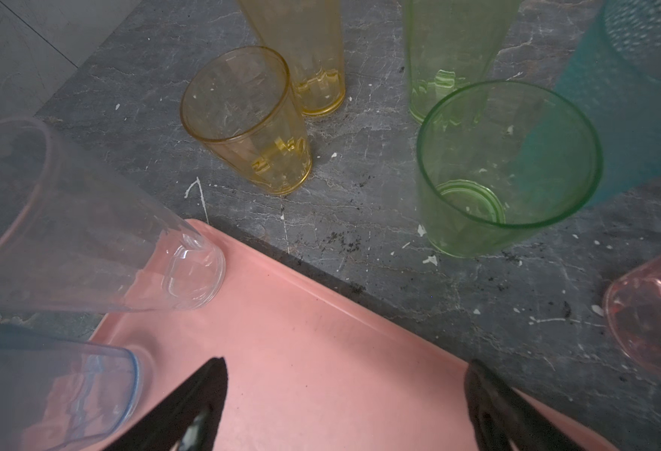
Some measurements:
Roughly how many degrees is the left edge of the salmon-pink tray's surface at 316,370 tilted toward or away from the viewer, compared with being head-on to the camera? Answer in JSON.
{"direction": "away", "degrees": 16}
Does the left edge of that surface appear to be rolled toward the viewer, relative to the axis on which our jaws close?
No
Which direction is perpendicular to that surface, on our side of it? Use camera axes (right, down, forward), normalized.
(-0.23, -0.36, -0.90)
